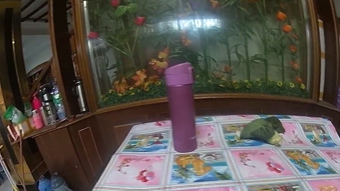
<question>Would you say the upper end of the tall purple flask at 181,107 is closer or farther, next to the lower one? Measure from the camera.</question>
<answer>closer</answer>
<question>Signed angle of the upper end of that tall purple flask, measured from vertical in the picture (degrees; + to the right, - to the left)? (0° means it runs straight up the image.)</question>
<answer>-5</answer>
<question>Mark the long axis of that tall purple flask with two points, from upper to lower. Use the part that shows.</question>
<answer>177,63 and 185,152</answer>
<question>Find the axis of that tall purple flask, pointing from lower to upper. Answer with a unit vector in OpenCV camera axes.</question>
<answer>(-0.11, -0.98, -0.18)</answer>
